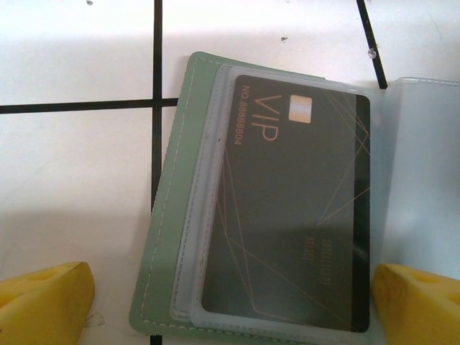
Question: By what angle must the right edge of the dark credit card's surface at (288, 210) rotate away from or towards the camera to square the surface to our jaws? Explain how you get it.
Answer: Normal (right, down, forward): x=0.05, y=-0.29, z=-0.95
Line between the fingertips: x=1.00, y=0.00, z=0.00
Result: Turn it towards the camera by 3°

